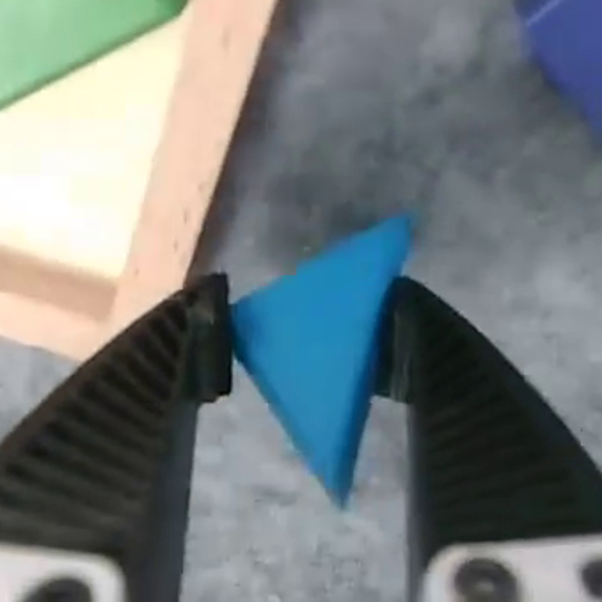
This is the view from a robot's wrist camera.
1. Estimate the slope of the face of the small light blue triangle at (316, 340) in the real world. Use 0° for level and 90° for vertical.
46°
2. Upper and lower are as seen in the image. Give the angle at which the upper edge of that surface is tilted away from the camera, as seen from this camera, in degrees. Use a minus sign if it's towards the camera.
5
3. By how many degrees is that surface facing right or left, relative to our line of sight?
6° left
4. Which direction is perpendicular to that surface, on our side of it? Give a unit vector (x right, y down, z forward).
[-0.13, -0.14, -0.98]
